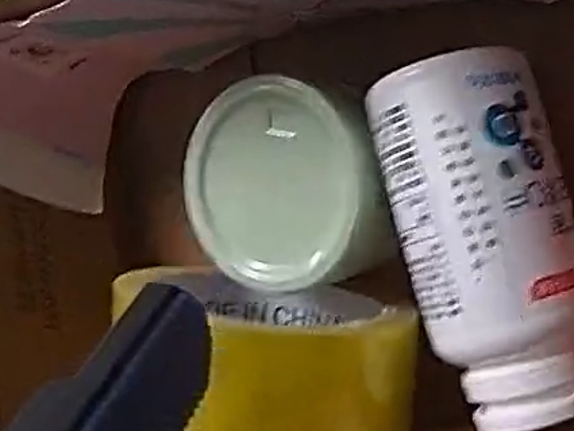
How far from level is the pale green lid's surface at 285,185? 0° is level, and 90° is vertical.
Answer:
2°
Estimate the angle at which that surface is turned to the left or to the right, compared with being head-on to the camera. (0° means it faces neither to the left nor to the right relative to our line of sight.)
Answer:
to the left by 35°
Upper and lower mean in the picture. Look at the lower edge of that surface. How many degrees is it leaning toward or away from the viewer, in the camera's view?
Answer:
away from the viewer by 3°
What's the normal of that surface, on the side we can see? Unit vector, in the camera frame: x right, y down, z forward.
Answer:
(-0.58, 0.08, -0.81)
